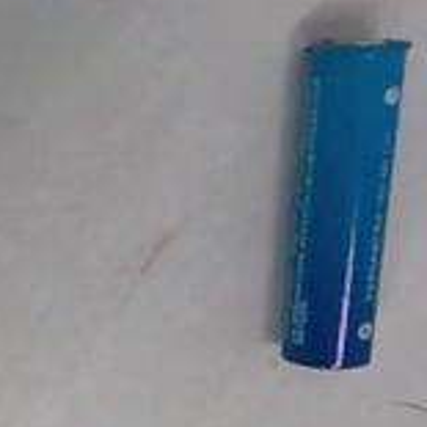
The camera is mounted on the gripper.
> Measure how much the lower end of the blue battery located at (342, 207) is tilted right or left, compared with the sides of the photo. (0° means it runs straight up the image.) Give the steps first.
Ends: lower (329, 368); upper (355, 39)
Result: 5 degrees left.
